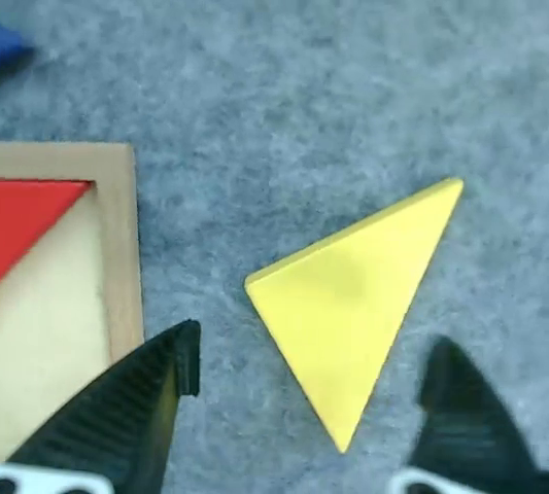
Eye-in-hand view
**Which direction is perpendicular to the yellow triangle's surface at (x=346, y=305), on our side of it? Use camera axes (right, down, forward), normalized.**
(0.03, 0.27, -0.96)

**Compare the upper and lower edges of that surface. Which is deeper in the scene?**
The lower edge

